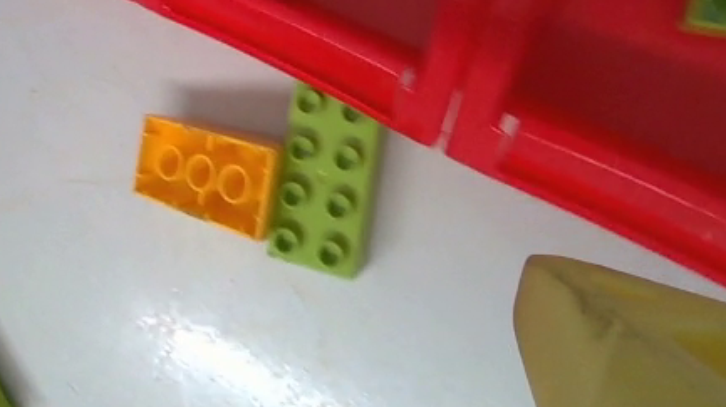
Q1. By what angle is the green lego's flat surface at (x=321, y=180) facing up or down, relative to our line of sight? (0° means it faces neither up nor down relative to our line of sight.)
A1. Down by 6 deg

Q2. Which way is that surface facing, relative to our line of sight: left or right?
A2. Left

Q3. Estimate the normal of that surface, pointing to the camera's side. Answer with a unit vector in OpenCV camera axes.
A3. [-0.23, 0.12, -0.97]

